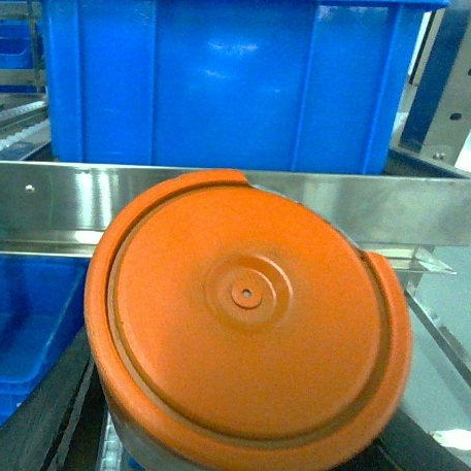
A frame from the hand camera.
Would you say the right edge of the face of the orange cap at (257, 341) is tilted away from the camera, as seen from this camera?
yes

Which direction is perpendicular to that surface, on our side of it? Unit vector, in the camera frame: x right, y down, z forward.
x=0.19, y=-0.20, z=-0.96

